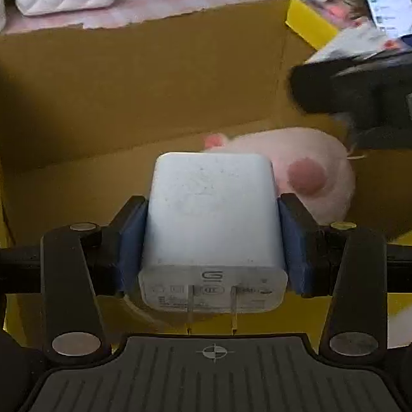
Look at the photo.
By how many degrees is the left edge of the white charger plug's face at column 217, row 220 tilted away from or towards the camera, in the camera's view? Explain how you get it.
Normal (right, down, forward): [-0.03, -0.63, -0.77]
Result: Away by 1 deg
